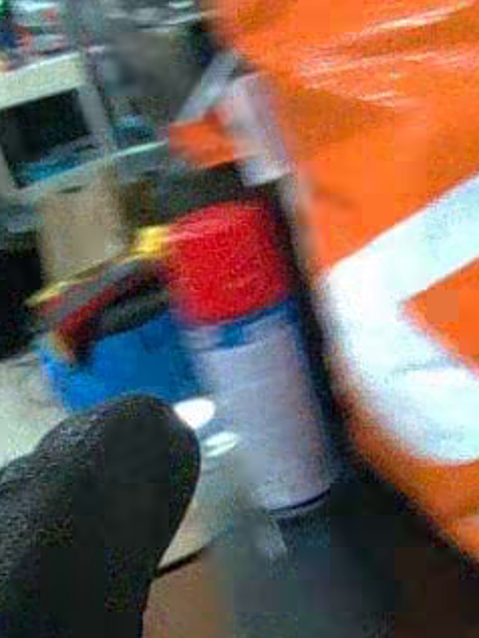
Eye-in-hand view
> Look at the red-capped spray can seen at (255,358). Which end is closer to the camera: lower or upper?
Upper
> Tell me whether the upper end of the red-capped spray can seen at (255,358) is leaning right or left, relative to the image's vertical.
Left
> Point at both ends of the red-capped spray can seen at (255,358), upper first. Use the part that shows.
(208,206) and (301,507)
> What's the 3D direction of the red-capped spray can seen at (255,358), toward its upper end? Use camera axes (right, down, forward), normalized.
[-0.27, -0.89, -0.36]
